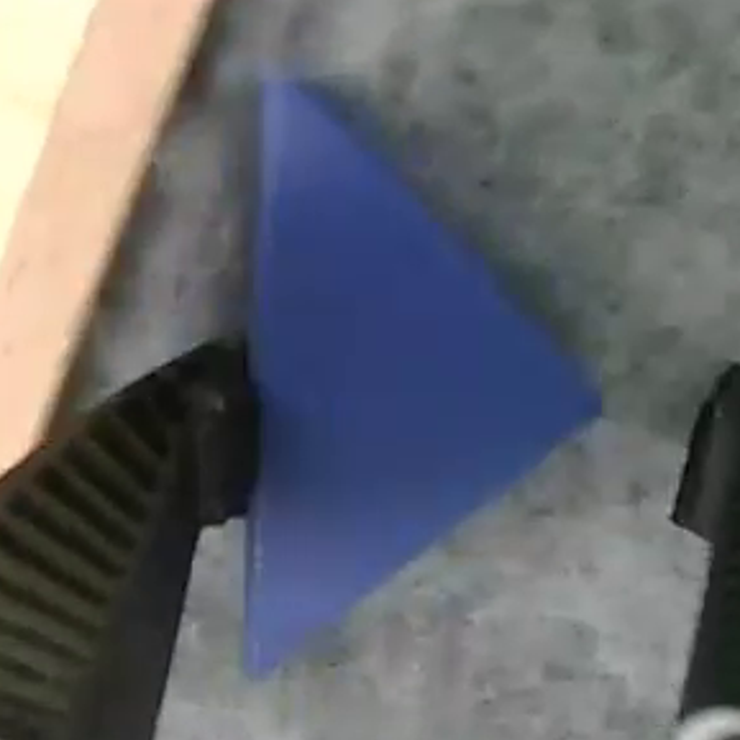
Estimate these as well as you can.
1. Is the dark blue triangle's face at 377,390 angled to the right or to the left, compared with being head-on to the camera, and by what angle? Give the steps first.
Normal (right, down, forward): (0.01, 0.37, -0.93)
Result: Right by 1°.
